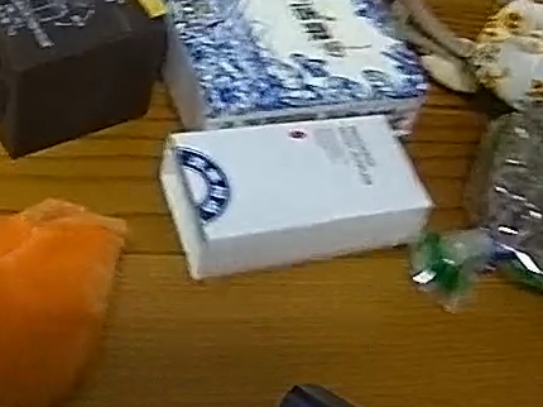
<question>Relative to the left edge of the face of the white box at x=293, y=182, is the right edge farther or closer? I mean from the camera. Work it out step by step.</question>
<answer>Normal (right, down, forward): x=0.27, y=-0.55, z=-0.79
Result: Farther</answer>
